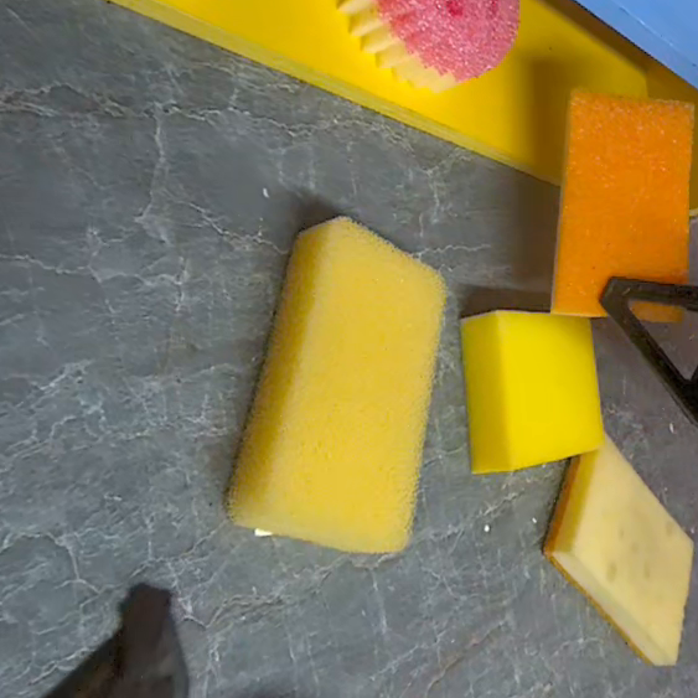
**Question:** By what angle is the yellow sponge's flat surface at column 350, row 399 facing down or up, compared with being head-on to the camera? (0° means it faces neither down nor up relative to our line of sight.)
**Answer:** 7° up

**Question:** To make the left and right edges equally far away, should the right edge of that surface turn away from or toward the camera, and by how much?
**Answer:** Turn it 39° toward the camera

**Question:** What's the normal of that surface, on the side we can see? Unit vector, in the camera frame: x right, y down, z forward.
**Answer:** [0.63, -0.13, -0.77]

